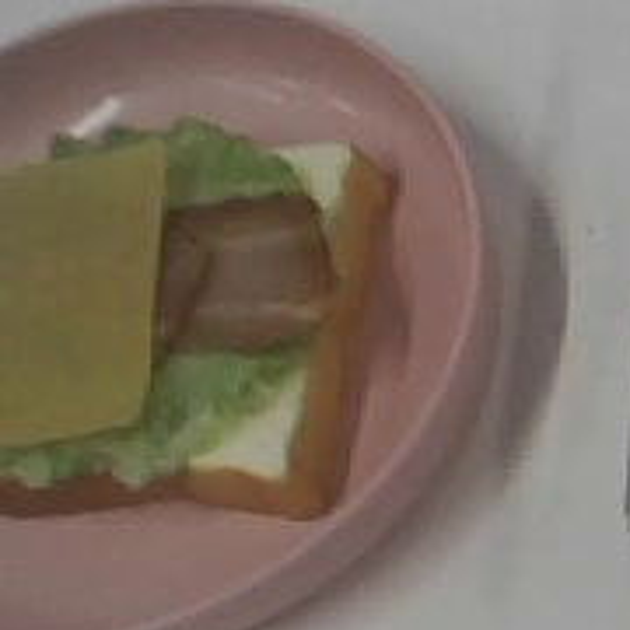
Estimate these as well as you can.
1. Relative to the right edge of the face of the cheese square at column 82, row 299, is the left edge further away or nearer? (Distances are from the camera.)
further away
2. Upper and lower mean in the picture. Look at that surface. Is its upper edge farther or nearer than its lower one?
farther
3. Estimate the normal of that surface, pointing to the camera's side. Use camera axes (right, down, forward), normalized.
[-0.46, -0.54, -0.71]
